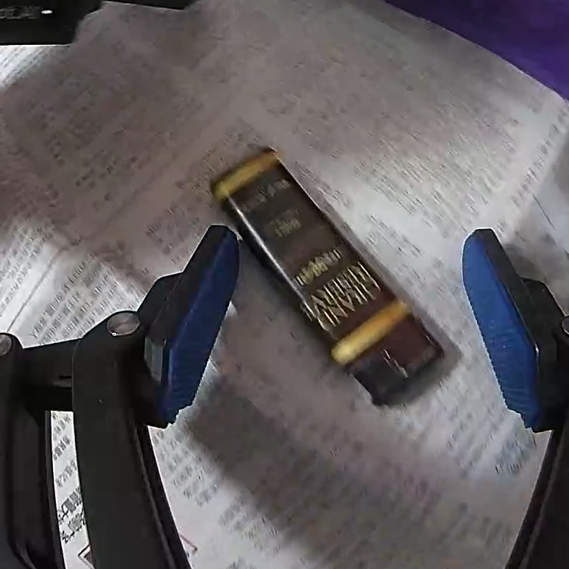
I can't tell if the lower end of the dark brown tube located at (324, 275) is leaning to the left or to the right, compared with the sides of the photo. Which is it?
right
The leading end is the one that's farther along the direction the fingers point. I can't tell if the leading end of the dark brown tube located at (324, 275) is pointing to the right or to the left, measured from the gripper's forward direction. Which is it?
left
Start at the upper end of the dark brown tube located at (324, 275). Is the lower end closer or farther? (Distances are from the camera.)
closer
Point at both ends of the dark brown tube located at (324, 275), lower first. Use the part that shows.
(414, 382) and (240, 162)
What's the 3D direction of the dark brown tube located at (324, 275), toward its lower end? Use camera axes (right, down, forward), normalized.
(0.57, 0.79, -0.24)
